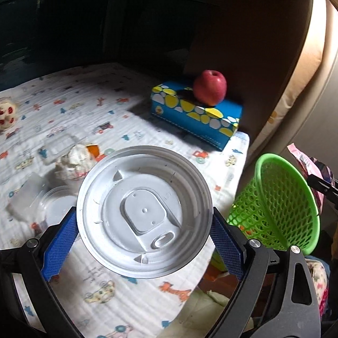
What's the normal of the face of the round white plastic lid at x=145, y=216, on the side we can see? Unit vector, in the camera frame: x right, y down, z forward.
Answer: (0.15, -0.45, -0.88)
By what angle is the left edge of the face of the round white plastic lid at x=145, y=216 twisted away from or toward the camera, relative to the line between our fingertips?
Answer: 0 degrees
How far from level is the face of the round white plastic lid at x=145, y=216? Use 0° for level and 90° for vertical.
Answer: 14 degrees
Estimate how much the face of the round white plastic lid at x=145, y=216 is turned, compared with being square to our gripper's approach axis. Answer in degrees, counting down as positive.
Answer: -44
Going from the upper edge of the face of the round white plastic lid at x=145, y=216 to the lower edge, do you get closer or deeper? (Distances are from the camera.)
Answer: closer
